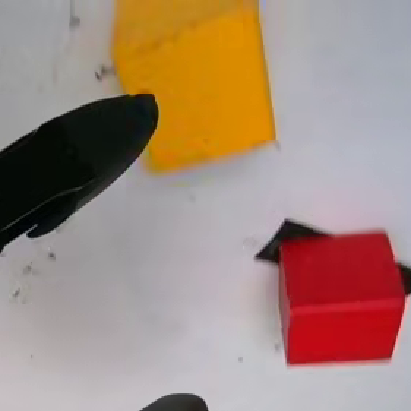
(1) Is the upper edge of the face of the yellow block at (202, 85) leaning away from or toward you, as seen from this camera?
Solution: toward
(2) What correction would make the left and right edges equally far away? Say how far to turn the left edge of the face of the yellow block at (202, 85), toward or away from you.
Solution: turn it 1 degree away from me
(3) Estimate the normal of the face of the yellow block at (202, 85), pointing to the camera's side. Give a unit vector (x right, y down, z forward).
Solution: (0.02, 0.55, -0.83)
